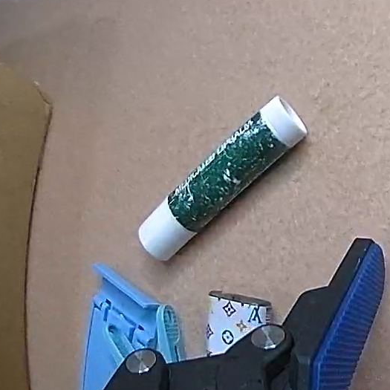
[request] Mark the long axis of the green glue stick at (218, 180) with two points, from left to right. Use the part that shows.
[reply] (146, 252) and (294, 110)
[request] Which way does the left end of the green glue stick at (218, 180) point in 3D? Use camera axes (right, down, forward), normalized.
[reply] [-0.67, 0.62, 0.40]
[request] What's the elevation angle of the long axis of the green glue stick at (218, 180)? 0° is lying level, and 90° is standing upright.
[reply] 1°.
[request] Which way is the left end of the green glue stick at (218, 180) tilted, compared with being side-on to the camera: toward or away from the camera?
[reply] Away.
